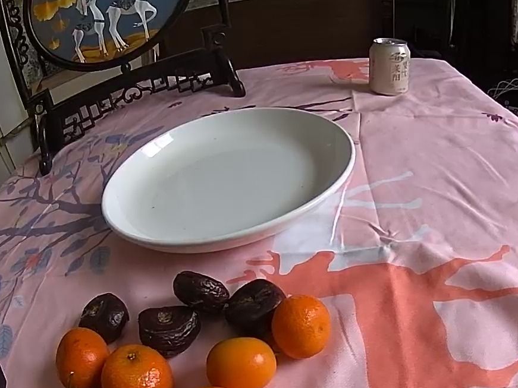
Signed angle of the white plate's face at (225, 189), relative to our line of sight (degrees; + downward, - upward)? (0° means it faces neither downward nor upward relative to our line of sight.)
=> -57
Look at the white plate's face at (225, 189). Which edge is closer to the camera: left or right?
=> The right edge
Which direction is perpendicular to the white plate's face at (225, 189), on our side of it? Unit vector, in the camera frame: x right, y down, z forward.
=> (-0.15, -0.81, -0.56)
